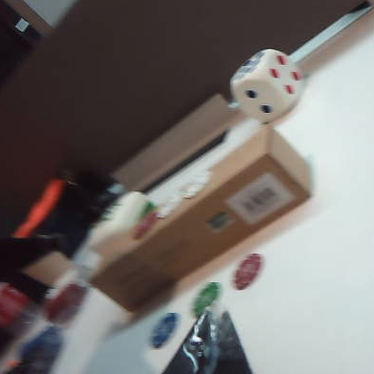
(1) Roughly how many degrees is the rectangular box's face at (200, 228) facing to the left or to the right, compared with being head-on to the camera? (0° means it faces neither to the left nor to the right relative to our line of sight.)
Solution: To the left by 16°
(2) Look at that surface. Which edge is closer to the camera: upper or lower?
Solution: The upper edge
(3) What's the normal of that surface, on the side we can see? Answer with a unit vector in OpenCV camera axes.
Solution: (-0.24, 0.56, -0.79)
